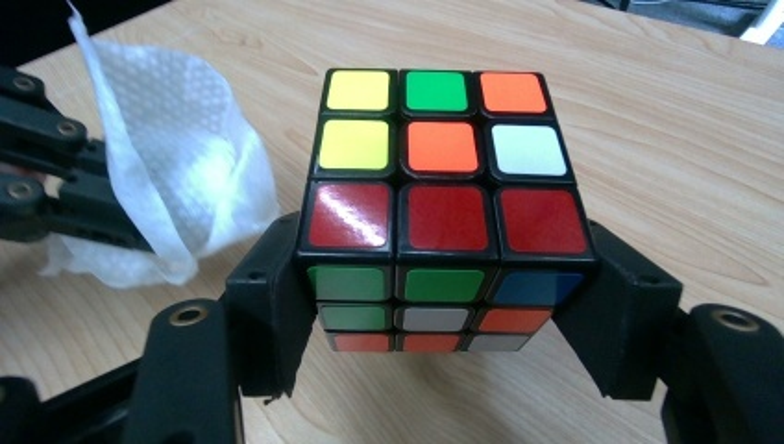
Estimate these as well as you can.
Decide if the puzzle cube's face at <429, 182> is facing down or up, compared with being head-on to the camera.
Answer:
up
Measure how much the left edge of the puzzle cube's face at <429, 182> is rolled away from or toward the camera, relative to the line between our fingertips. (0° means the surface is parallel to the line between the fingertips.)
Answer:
0°
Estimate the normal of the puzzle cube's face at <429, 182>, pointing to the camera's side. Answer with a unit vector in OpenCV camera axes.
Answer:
(0.01, -0.52, -0.85)
